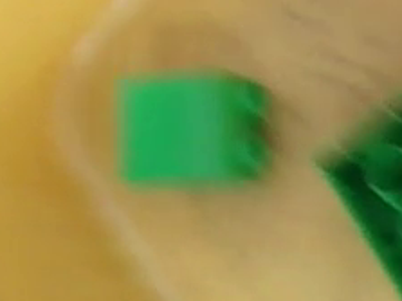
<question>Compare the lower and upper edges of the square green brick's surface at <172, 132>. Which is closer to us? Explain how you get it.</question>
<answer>Normal (right, down, forward): [-0.41, -0.12, -0.91]
Result: The lower edge</answer>
